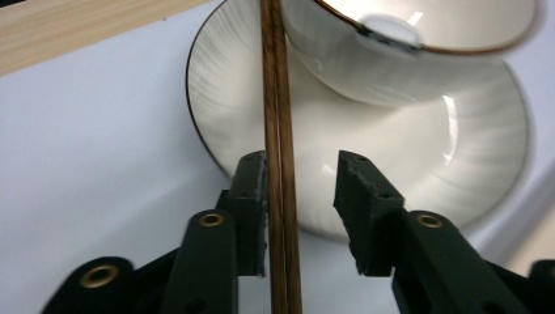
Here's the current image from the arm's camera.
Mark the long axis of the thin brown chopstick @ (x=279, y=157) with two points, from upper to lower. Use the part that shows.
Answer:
(x=270, y=0) and (x=288, y=313)
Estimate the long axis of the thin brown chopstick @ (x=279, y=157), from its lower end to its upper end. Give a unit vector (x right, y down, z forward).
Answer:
(-0.05, -0.94, 0.34)
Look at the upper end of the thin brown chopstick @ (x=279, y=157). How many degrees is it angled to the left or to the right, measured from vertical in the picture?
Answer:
to the left by 3°
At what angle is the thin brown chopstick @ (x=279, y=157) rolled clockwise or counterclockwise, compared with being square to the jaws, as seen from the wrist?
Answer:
counterclockwise by 4°
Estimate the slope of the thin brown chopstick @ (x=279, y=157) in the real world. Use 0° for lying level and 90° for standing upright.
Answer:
6°
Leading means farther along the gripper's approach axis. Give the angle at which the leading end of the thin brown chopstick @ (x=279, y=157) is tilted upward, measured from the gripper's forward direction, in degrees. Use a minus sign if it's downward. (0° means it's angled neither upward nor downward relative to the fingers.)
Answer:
53
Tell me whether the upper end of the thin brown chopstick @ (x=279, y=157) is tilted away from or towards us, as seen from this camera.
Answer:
away from us
